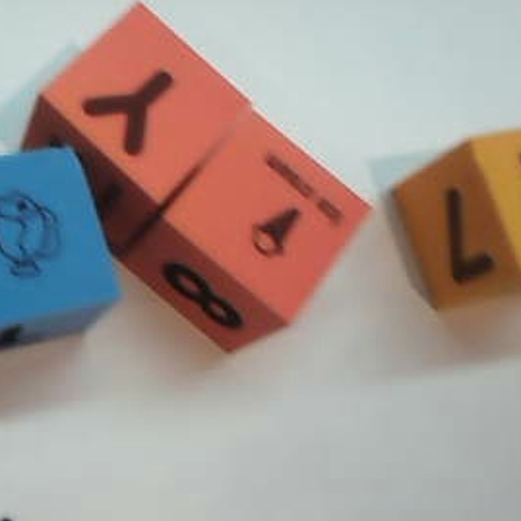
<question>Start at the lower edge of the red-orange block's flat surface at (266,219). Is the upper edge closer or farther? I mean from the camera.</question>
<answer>Farther.</answer>
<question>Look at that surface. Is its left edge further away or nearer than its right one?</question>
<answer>Nearer.</answer>
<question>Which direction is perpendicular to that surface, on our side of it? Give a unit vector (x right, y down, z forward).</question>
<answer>(0.39, -0.27, -0.88)</answer>
